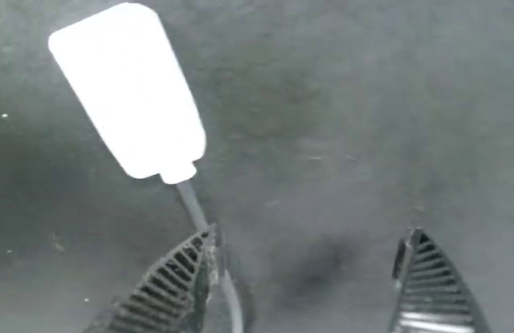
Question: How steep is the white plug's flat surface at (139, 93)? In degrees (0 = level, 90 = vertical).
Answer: 2°

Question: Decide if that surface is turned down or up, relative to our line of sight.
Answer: Down

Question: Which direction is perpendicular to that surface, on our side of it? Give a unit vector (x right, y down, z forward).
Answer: [0.08, 0.36, -0.93]

